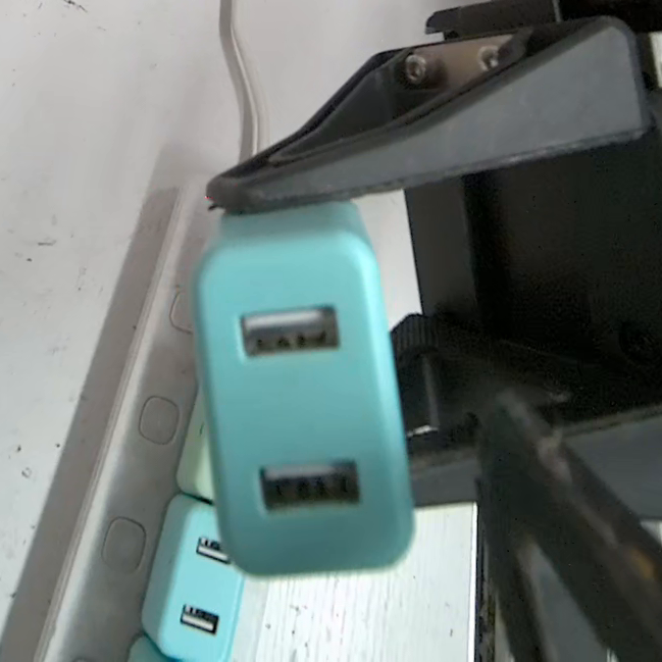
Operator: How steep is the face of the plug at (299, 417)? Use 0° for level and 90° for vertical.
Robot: 30°
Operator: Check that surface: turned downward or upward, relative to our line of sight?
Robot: downward
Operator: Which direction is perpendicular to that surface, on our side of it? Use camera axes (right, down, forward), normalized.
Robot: x=0.02, y=0.31, z=-0.95
